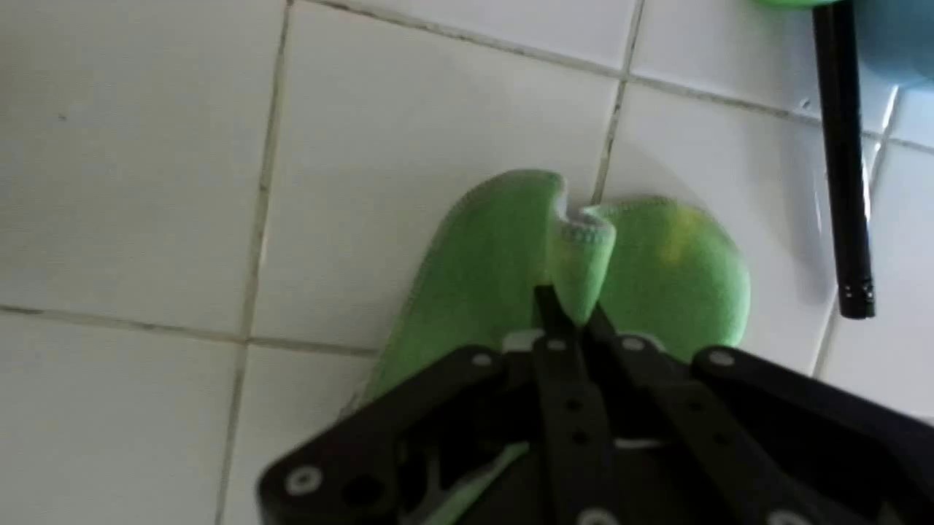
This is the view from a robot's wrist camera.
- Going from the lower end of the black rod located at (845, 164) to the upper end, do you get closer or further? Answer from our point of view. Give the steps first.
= Ends: upper (831, 3); lower (857, 318)
Axis, lower to upper (right, down, forward): [-0.25, -0.94, -0.23]
Result: closer
